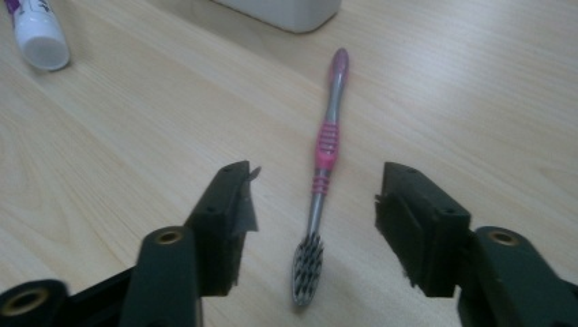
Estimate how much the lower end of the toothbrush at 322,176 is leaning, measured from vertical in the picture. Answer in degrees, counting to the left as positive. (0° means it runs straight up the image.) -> 9
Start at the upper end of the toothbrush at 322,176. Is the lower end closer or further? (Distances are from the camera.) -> Closer
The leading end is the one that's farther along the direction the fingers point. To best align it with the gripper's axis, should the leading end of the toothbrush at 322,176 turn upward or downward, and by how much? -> Turn it 40 degrees downward
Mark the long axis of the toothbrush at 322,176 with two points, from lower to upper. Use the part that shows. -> 301,306 and 342,48
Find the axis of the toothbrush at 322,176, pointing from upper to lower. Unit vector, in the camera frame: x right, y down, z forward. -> (-0.19, 0.83, -0.52)
